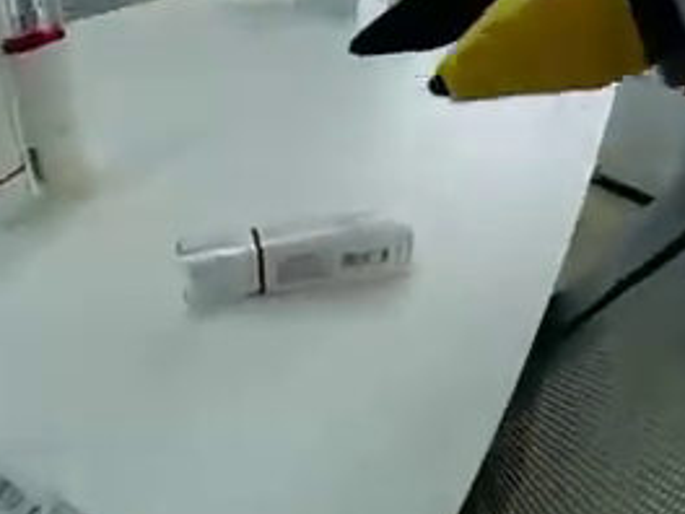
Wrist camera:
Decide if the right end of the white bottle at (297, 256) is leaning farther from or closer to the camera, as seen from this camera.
Farther.
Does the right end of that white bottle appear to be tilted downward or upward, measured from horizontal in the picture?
Up.
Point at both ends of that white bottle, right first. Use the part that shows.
(412, 237) and (182, 280)
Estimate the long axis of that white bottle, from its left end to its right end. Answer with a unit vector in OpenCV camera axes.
x=0.95, y=-0.17, z=0.26
